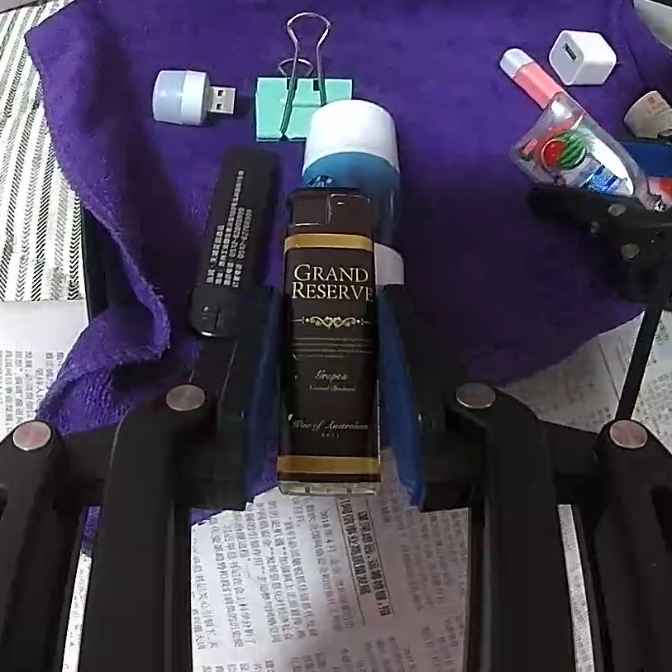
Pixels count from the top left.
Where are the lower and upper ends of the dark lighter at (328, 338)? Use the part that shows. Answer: (334, 493) and (323, 182)
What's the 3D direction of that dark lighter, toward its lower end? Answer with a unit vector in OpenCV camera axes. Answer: x=0.04, y=0.98, z=-0.19
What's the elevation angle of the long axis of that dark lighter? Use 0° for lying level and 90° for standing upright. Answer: 6°
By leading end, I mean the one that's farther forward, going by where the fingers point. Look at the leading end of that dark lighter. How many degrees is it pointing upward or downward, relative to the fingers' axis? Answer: 45° up
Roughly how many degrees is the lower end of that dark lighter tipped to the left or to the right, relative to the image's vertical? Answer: 2° right
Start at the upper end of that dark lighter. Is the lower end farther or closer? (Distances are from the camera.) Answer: closer
